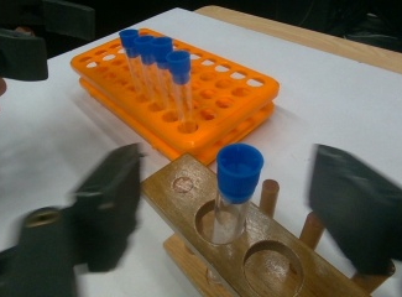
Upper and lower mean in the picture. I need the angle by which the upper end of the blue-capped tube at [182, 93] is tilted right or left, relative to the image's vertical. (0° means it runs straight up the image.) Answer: 7 deg left
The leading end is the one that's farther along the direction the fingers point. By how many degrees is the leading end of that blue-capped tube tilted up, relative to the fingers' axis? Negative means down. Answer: -59
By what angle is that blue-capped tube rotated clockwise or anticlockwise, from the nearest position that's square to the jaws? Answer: 4 deg anticlockwise
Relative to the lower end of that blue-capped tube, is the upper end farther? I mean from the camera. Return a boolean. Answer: false
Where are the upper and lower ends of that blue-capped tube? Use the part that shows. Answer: [177, 50] and [187, 133]
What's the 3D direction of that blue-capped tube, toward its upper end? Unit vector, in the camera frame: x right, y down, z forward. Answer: (-0.05, -0.65, -0.75)
